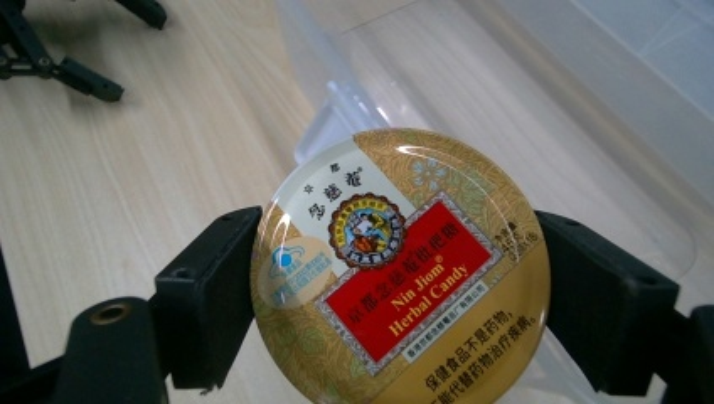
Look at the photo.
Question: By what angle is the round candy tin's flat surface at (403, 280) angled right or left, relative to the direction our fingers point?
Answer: Left by 2 deg

